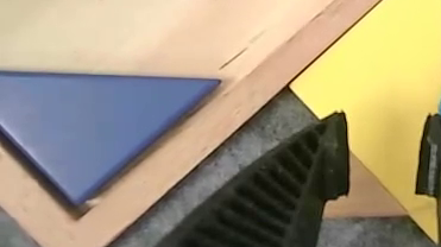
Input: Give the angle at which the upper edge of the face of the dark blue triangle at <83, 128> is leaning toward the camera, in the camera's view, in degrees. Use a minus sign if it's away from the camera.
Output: 0
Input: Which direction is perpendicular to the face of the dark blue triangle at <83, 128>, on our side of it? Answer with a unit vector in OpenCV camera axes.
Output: (-0.04, 0.00, -1.00)
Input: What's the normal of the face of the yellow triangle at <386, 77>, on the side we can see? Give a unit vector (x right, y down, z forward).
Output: (-0.08, 0.03, -1.00)
